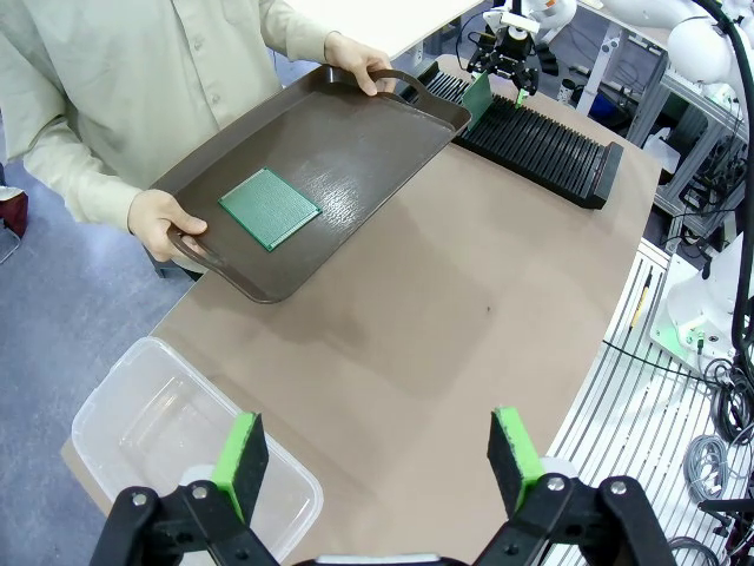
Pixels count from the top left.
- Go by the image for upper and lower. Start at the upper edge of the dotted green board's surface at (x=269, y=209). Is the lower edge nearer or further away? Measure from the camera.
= Nearer.
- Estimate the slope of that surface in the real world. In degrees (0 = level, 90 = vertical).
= 5°.
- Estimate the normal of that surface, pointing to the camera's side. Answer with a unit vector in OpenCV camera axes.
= (-0.05, -0.52, -0.85)
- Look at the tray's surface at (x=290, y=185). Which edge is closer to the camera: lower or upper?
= Lower.
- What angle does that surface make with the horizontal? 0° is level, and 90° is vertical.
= 6°.
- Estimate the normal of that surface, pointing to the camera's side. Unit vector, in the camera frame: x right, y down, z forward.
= (-0.07, -0.52, -0.85)
